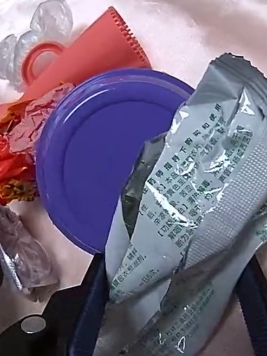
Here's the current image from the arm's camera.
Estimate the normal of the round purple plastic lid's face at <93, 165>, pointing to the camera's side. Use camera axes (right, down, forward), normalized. [0.04, 0.09, -1.00]
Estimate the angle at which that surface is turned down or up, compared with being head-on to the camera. Down by 3°
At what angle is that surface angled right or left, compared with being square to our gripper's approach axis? Right by 9°
